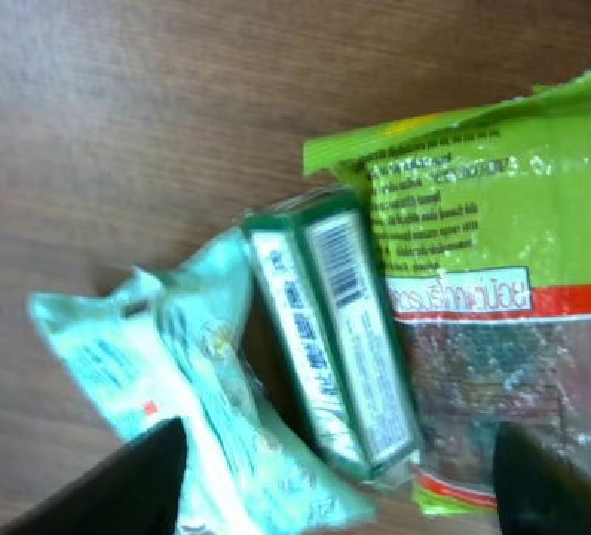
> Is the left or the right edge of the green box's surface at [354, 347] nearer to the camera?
left
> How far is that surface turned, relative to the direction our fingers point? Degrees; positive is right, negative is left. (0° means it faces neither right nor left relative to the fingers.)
24
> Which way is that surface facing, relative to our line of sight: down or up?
down
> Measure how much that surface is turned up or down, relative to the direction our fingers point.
18 degrees up
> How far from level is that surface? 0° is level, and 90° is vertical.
28 degrees
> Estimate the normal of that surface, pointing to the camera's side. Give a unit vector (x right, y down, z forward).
x=0.31, y=0.11, z=-0.95
